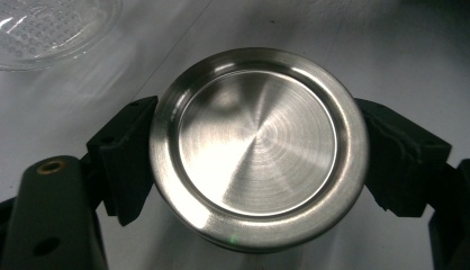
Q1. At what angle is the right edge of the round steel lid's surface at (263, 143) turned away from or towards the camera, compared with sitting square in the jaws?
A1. Towards by 1°.

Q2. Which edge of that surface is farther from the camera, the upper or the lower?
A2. Upper.

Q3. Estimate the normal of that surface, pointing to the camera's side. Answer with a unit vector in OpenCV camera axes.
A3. (-0.02, -0.34, -0.94)

